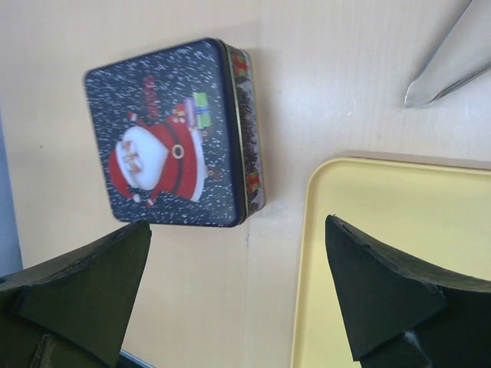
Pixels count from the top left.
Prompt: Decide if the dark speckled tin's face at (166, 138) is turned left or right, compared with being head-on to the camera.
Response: left

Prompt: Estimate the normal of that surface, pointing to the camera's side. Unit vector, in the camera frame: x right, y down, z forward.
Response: (-0.39, 0.18, -0.90)

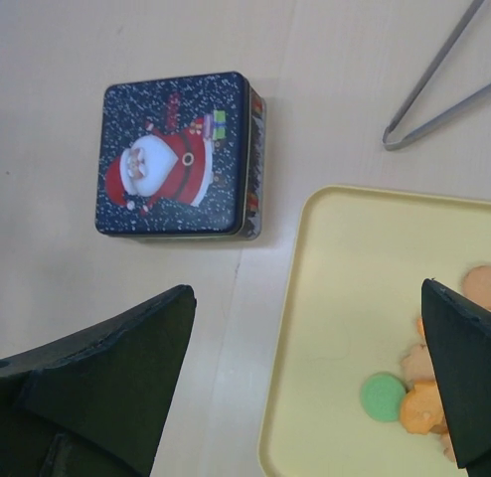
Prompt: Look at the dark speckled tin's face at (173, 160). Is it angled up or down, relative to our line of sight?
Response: up

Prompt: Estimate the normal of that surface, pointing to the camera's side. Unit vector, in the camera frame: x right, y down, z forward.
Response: (-0.38, -0.14, -0.92)

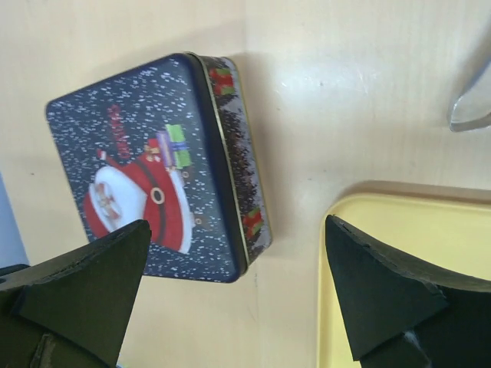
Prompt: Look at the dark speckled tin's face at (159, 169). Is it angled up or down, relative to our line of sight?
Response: down

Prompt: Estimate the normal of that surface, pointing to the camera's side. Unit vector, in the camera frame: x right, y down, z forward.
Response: (-0.44, 0.28, -0.85)

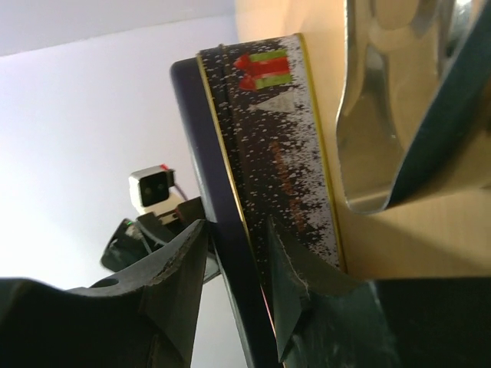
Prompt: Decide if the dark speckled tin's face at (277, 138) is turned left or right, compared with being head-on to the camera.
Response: right

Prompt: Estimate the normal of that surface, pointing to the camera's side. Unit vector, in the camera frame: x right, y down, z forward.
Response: (0.13, -0.04, -0.99)

